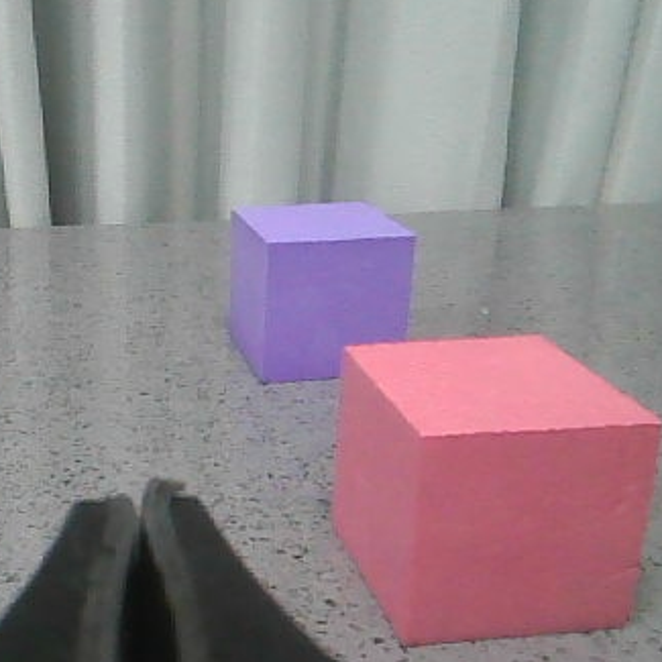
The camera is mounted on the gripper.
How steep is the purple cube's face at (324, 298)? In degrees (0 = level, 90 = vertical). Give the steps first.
Normal (right, down, forward): [0.30, 0.35, -0.89]
Up: [0.06, -0.94, -0.35]
Result: 90°
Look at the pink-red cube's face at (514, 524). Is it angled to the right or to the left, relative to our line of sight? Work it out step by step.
Normal (right, down, forward): [0.27, 0.34, -0.90]
Result: Right
